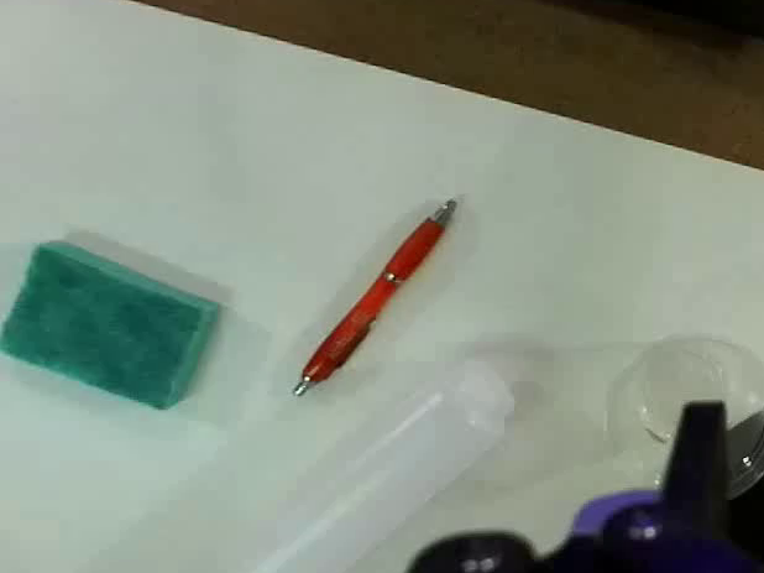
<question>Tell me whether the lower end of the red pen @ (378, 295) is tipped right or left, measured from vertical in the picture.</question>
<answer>left</answer>
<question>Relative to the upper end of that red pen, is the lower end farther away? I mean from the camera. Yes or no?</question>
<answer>yes</answer>
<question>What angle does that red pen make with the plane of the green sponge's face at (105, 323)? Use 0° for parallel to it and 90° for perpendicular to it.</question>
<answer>1 degree</answer>
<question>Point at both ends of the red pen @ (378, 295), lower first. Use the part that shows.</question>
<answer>(298, 397) and (454, 199)</answer>
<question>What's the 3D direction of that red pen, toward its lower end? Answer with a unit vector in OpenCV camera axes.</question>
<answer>x=-0.57, y=0.79, z=0.23</answer>
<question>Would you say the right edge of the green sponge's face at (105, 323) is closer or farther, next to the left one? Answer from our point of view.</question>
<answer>closer</answer>
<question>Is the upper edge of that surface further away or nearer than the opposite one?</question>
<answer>nearer</answer>
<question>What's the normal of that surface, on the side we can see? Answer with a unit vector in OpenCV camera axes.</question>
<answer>x=-0.15, y=0.16, z=-0.98</answer>
